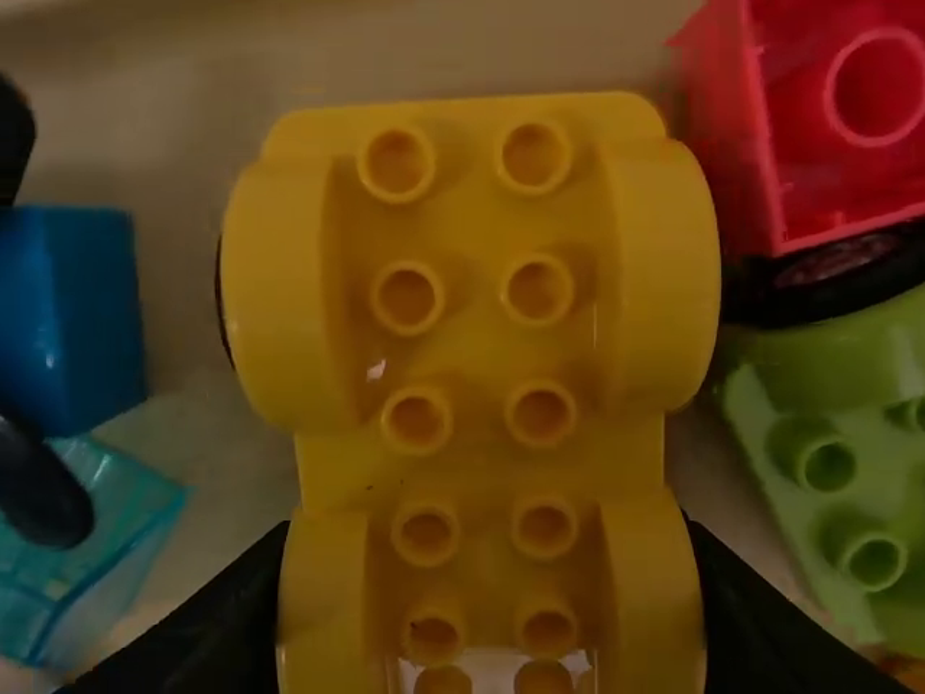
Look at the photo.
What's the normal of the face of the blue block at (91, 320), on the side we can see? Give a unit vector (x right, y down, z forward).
[1.00, -0.02, -0.03]
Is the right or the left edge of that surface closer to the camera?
The left edge
